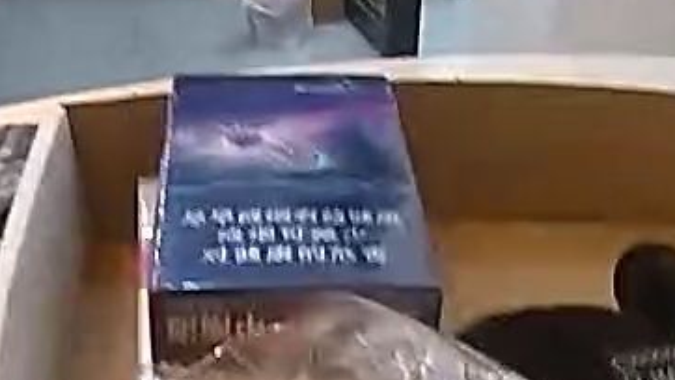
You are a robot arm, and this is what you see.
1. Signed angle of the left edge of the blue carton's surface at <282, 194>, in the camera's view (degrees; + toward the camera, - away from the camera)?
3
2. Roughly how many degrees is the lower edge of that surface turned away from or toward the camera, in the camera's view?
Toward by 61 degrees
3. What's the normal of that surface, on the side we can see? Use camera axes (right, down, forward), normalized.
x=0.05, y=-0.87, z=-0.48
